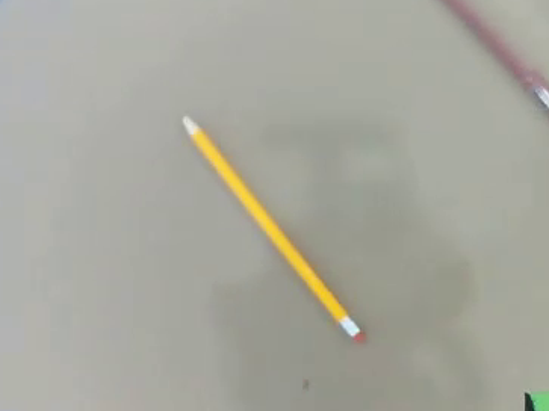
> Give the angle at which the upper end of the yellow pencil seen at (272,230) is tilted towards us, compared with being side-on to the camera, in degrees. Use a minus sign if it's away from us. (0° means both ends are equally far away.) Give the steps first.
Ends: upper (184,117); lower (362,341)
Axis, lower to upper (right, down, forward): (-0.62, -0.78, 0.09)
Result: -4
